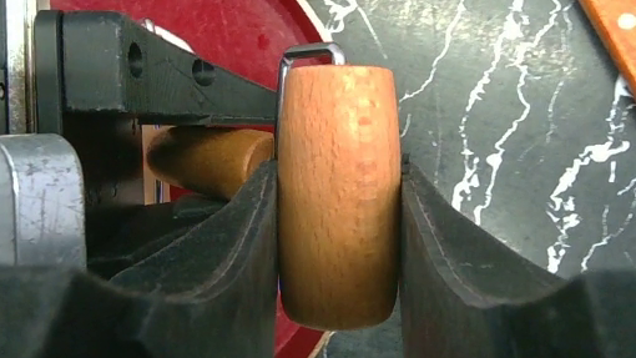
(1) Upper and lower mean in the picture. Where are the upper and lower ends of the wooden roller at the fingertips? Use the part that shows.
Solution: <335, 65> and <340, 329>
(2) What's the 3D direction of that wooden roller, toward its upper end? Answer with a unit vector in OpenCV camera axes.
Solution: (-0.02, -1.00, -0.03)
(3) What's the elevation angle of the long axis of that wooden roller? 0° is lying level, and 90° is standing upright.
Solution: 10°.
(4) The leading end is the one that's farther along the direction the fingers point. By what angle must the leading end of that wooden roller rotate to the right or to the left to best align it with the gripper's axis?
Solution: Turn it 1° to the right.
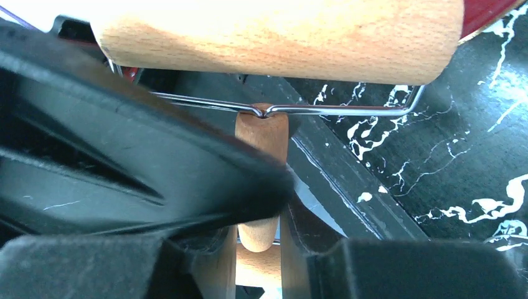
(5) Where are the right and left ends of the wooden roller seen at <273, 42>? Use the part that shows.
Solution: <457, 48> and <94, 38>
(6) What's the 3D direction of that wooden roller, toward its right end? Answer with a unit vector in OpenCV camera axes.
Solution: (1.00, 0.03, -0.01)
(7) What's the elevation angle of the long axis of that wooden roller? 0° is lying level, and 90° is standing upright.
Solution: 47°.
